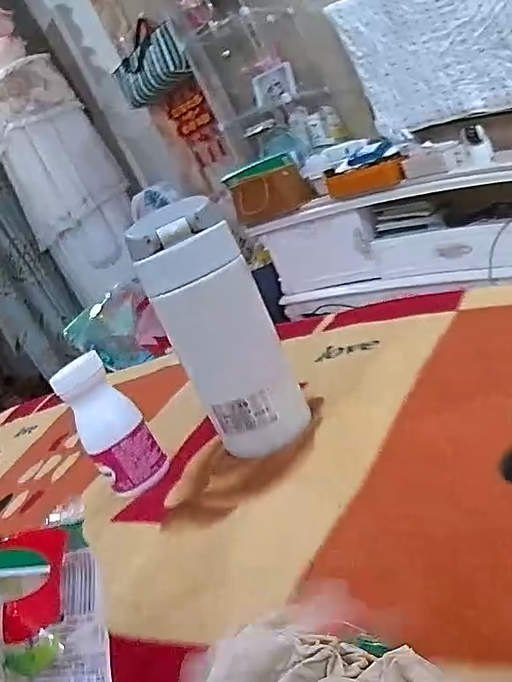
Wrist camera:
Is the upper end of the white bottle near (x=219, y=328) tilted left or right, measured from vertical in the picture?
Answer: Left
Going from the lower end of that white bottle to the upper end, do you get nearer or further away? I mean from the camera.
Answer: Nearer
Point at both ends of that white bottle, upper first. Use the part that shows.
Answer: (x=165, y=206) and (x=275, y=452)
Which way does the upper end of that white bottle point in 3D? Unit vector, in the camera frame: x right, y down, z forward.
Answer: x=-0.37, y=-0.88, z=-0.29
